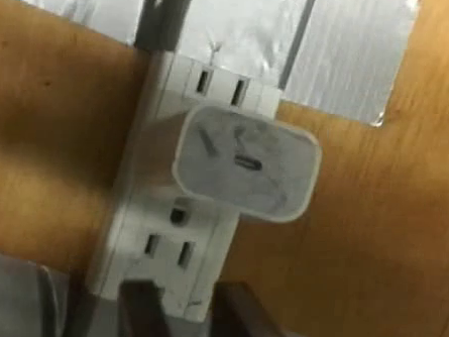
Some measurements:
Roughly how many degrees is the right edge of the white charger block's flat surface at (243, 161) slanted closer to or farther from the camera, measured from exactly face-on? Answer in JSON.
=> {"direction": "farther", "degrees": 22}
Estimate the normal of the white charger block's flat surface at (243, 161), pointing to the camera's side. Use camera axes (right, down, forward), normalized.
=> (0.35, -0.03, -0.94)
